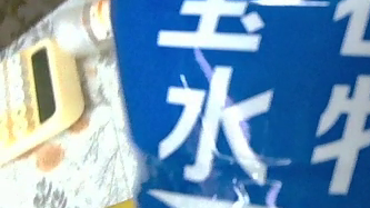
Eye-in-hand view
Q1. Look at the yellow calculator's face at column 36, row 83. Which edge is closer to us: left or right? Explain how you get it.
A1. Normal (right, down, forward): x=-0.41, y=-0.44, z=-0.80
Result: the right edge

